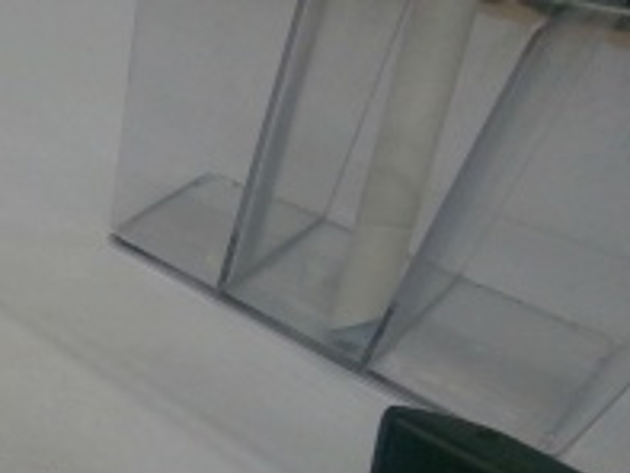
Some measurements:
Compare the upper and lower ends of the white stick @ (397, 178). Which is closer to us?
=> upper
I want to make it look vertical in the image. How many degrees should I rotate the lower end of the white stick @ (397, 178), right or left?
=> turn it right by 15 deg
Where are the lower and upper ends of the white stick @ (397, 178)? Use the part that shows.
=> (356, 331) and (446, 0)
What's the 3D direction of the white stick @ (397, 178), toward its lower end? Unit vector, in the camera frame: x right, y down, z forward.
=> [-0.12, 0.86, 0.50]
